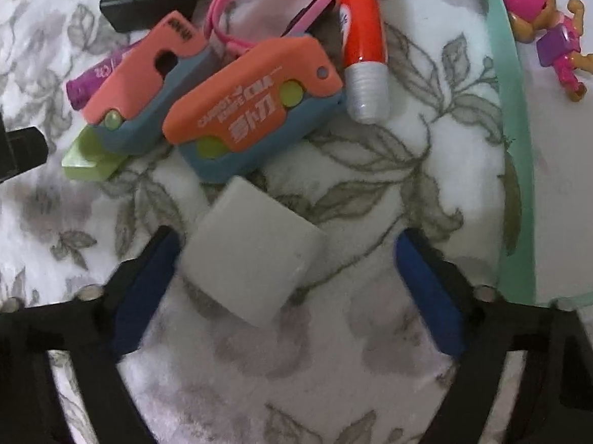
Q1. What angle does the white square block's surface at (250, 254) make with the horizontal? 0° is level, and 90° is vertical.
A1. 8 degrees

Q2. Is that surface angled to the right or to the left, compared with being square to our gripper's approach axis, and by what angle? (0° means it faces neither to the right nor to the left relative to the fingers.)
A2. 1 degree right

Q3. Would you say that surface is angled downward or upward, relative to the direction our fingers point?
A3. Up

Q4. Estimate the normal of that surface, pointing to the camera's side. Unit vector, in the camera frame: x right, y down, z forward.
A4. x=0.06, y=0.04, z=-1.00

